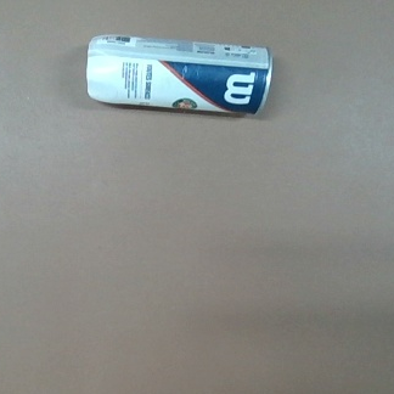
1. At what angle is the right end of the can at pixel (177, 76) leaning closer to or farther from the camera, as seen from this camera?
2° farther
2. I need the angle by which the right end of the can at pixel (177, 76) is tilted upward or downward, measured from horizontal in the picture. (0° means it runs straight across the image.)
6° down
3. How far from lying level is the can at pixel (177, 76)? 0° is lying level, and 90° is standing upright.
1°
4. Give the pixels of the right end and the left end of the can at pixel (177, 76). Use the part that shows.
(269, 85) and (87, 67)
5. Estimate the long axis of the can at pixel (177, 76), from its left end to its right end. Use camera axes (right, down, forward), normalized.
(0.99, 0.11, 0.10)
